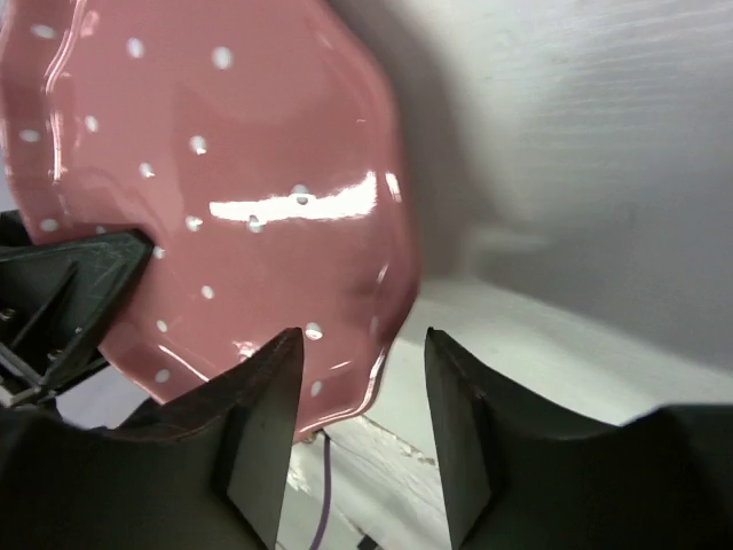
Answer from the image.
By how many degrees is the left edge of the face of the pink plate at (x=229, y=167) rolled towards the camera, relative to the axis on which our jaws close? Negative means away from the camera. -27
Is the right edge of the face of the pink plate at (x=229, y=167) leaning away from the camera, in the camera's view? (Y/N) N
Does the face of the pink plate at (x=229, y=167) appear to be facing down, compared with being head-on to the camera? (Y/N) Y
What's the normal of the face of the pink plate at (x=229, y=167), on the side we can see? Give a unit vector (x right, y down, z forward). x=-0.45, y=0.41, z=-0.79
